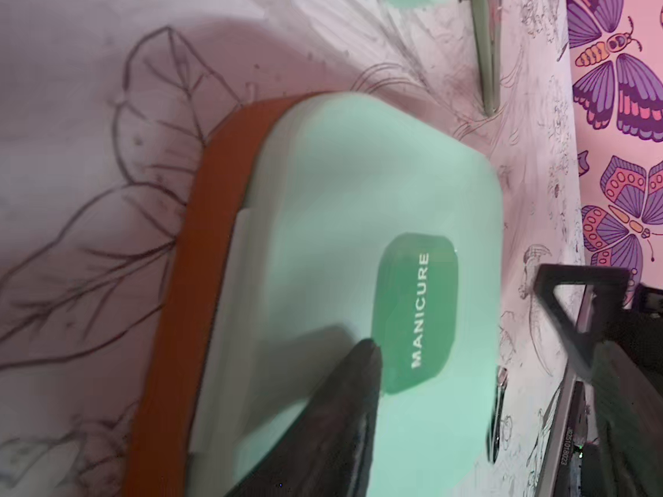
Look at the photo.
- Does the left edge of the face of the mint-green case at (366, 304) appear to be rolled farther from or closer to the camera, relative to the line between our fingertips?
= Closer to the camera.
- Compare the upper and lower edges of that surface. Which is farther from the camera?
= The lower edge.
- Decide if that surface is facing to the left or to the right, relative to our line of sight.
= To the right.
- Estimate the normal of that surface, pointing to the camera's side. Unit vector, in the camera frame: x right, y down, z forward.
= [0.65, 0.10, -0.75]
